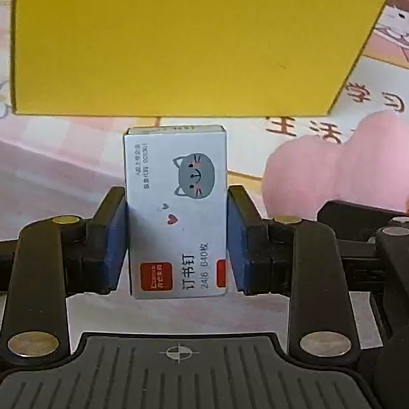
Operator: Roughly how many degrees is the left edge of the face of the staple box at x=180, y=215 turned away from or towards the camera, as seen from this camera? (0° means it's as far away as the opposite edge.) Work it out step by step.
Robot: Normal (right, down, forward): (0.10, 0.16, -0.98)
Result: towards by 3 degrees
